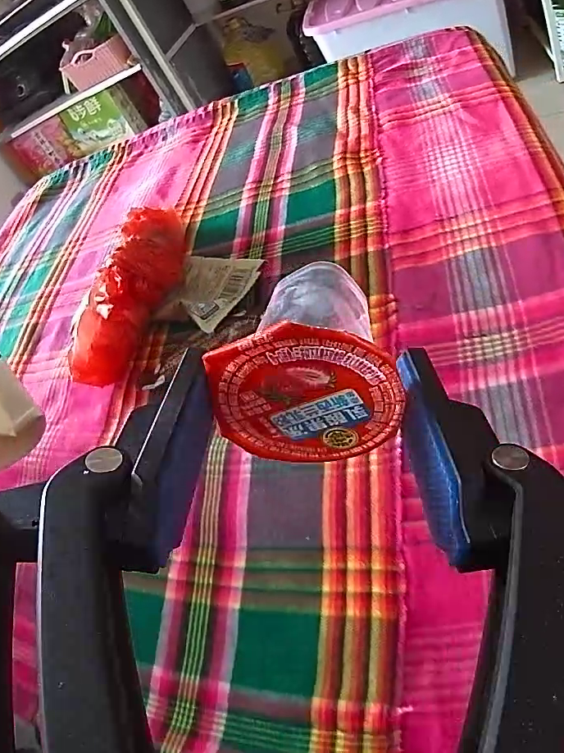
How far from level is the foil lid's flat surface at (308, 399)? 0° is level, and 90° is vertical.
70 degrees
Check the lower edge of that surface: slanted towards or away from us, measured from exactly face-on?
away
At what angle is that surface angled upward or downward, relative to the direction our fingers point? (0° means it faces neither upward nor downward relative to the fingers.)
down by 7 degrees
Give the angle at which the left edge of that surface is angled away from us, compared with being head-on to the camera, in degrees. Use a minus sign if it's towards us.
5
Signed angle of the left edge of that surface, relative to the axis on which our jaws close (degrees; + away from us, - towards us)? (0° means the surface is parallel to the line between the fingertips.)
4
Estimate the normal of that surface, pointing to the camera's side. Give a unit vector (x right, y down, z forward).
(-0.11, 0.61, -0.79)
